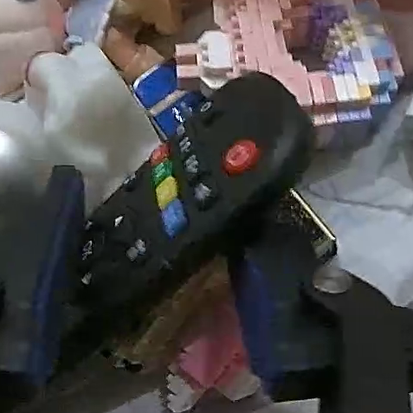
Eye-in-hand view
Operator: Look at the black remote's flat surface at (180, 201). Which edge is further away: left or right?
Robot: the left edge
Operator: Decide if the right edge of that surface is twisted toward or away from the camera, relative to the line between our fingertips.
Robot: toward the camera
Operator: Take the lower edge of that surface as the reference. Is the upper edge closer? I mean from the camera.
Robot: no
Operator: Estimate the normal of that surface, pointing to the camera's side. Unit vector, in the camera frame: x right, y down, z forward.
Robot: [-0.58, -0.38, -0.72]
